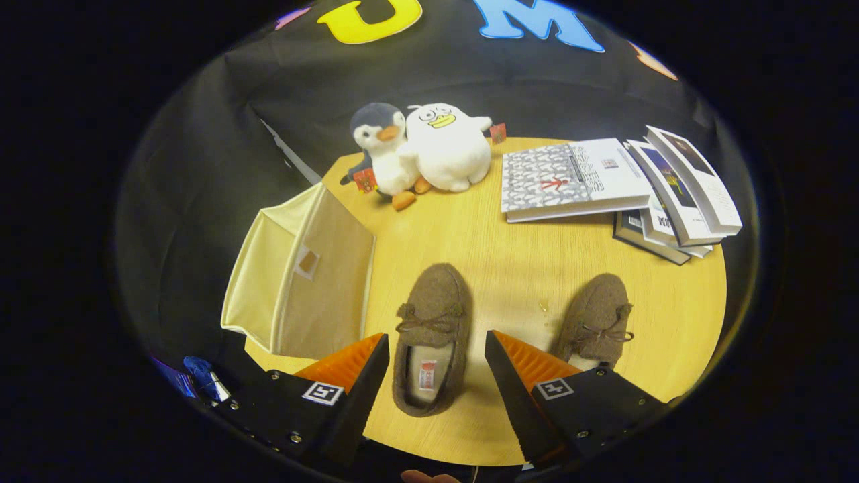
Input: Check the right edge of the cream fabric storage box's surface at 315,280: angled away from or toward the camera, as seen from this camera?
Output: away
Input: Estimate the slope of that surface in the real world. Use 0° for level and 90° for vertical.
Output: 89 degrees
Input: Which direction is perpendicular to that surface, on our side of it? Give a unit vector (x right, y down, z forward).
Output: (0.95, -0.11, -0.29)
